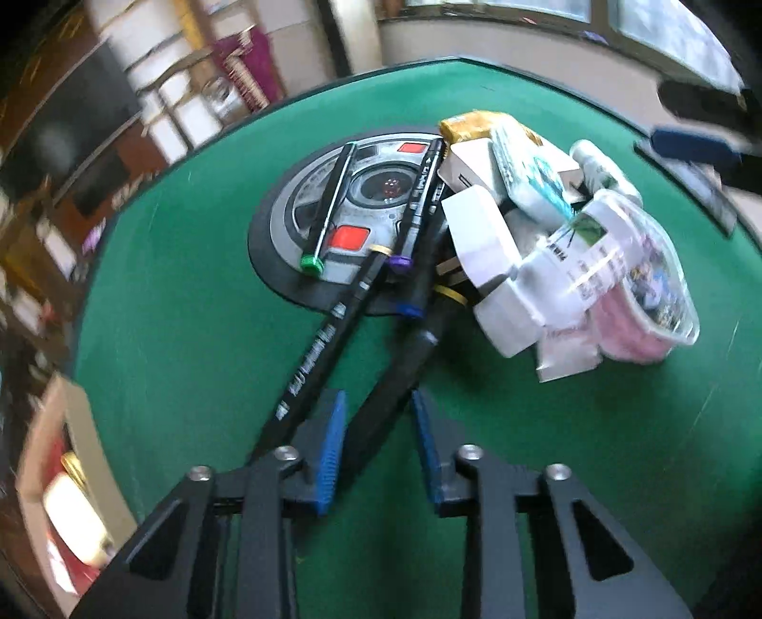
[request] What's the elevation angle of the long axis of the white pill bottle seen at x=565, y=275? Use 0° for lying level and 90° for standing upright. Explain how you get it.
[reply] Ends: right x=634, y=206; left x=489, y=339
Axis, left to right (right, down, forward): x=0.64, y=-0.63, z=-0.43
Up: x=-0.18, y=-0.52, z=-0.84
Result: 35°
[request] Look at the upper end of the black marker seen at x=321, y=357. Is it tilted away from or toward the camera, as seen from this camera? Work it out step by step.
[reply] Ends: upper x=388, y=248; lower x=258, y=467
Axis, lower to upper (right, down, forward): x=0.45, y=-0.80, z=0.41
Result: Away
